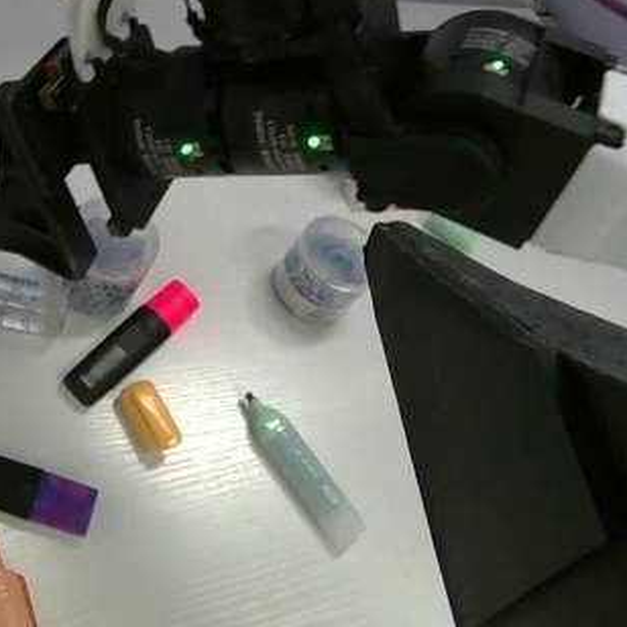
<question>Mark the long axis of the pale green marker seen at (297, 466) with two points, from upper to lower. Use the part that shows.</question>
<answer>(244, 395) and (354, 543)</answer>
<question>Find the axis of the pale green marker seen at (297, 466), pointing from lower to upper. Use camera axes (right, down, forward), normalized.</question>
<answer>(-0.63, -0.77, 0.15)</answer>
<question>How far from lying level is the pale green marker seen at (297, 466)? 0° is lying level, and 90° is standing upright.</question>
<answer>2 deg</answer>
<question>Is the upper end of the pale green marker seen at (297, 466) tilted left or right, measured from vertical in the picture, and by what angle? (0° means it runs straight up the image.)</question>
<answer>37 deg left</answer>
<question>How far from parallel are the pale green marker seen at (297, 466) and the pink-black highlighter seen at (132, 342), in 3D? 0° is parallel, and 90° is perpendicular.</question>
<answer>79 deg</answer>
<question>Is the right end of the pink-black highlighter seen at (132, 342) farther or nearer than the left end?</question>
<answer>farther</answer>
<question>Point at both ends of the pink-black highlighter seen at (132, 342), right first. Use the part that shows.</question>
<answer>(190, 290) and (73, 396)</answer>
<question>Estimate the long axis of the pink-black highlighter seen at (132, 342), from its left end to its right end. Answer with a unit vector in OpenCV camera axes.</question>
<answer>(0.56, -0.60, 0.57)</answer>
